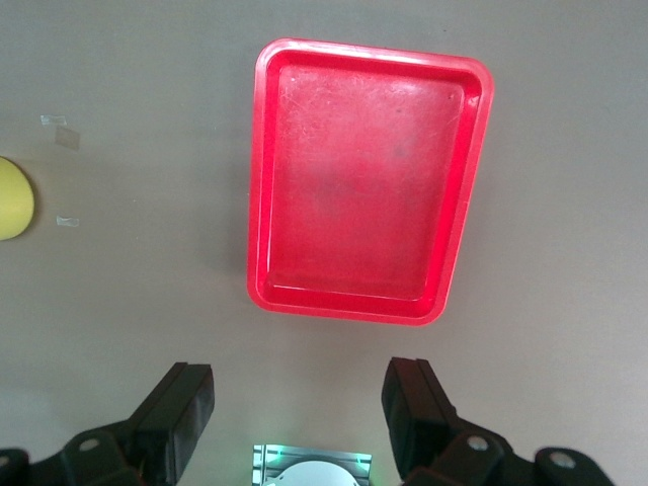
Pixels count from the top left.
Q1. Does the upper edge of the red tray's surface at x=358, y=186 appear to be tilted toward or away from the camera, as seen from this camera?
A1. toward the camera

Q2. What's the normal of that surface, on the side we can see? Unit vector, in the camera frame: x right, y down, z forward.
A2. x=-0.04, y=0.32, z=-0.95

